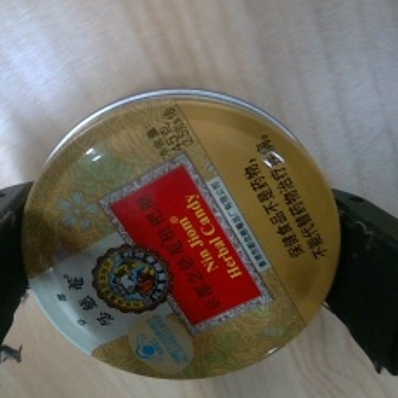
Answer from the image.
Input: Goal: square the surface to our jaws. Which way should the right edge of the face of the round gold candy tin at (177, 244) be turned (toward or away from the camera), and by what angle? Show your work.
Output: Normal (right, down, forward): [0.12, 0.32, -0.94]
Line between the fingertips: [0.98, 0.00, 0.18]
Result: turn it 3° away from the camera
